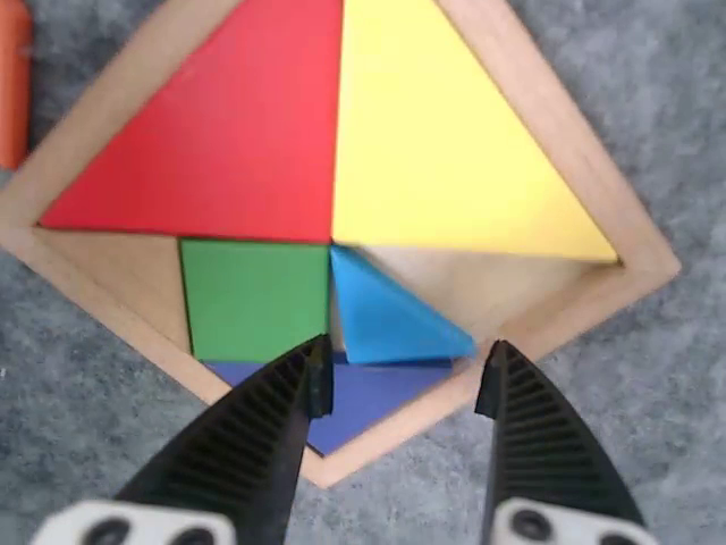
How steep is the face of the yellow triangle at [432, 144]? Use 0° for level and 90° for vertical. 1 degree
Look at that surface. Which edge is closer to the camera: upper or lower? upper
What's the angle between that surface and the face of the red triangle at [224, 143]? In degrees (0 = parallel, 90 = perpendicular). 1 degree
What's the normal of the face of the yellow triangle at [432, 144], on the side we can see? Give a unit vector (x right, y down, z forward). (-0.03, 0.44, -0.90)
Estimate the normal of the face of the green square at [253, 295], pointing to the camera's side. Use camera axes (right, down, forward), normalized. (-0.06, 0.45, -0.89)
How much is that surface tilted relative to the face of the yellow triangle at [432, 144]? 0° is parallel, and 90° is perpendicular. 2 degrees
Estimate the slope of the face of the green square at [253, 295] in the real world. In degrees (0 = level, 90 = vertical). 1 degree
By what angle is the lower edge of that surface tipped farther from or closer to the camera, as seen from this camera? 30 degrees farther
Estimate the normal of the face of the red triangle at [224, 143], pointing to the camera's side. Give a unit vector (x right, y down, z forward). (-0.04, 0.44, -0.90)
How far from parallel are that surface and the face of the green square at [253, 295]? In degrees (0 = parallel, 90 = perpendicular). 1 degree
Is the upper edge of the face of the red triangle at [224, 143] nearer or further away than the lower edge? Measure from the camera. nearer
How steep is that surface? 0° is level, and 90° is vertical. 1 degree
